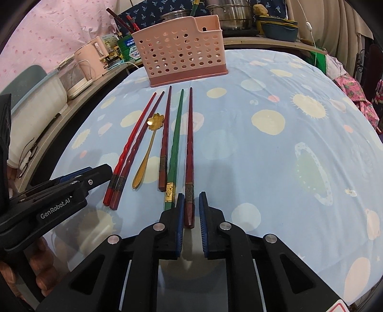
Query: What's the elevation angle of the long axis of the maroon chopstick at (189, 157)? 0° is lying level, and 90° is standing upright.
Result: 1 degree
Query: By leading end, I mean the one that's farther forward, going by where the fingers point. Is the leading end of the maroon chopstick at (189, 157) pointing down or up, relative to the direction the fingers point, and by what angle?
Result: 37 degrees up
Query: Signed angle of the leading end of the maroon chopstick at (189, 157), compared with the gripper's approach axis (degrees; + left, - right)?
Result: 0
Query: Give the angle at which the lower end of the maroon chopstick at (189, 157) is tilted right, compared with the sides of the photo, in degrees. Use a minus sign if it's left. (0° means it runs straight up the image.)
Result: -1
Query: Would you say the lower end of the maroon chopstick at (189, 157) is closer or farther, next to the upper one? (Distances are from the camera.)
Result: closer
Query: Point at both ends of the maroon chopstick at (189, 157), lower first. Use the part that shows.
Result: (189, 228) and (190, 87)
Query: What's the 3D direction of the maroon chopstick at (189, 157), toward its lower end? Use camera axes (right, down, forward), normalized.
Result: x=0.00, y=0.76, z=-0.65
